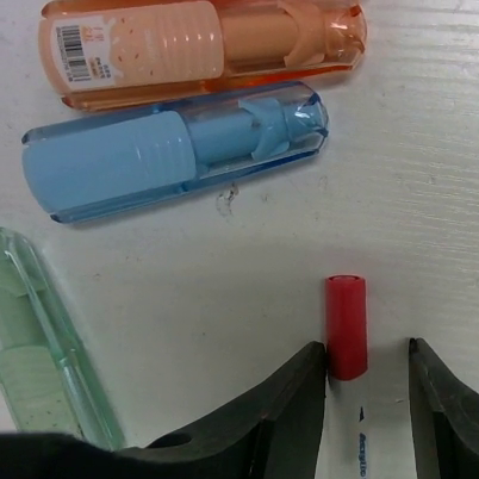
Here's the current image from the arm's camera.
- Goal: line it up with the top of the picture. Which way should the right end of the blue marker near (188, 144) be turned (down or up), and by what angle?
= turn it 15° down
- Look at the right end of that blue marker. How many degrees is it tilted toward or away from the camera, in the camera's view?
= 19° toward the camera
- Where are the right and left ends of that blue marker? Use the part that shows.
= (325, 107) and (30, 187)
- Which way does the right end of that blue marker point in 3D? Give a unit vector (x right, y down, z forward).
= (0.92, -0.26, -0.27)
